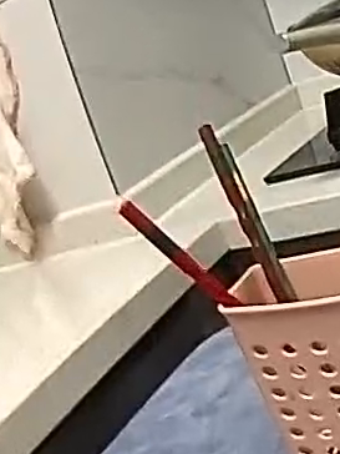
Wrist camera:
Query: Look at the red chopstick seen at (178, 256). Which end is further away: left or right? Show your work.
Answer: Ends: right (238, 309); left (119, 201)
Axis, left to right (right, down, forward): [0.72, 0.65, 0.24]
Result: the right end
